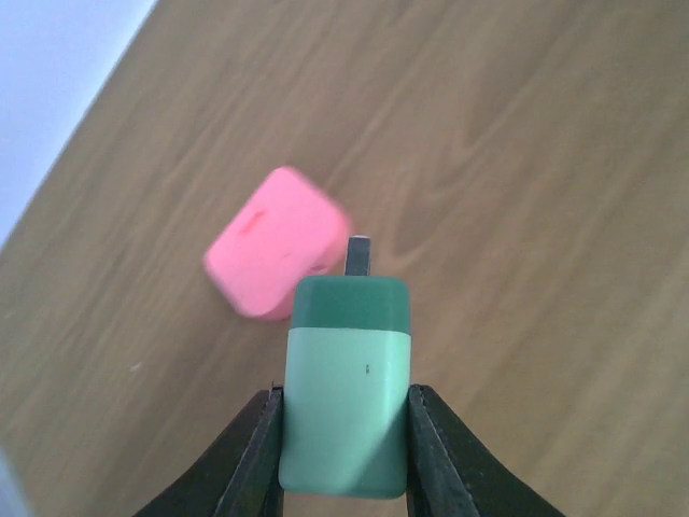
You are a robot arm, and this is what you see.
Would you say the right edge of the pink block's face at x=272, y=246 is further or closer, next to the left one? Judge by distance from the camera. Closer
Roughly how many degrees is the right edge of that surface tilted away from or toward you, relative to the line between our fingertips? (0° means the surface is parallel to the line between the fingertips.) Toward me by 24 degrees
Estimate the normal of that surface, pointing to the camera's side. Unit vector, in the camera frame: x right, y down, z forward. x=-0.41, y=-0.28, z=-0.87
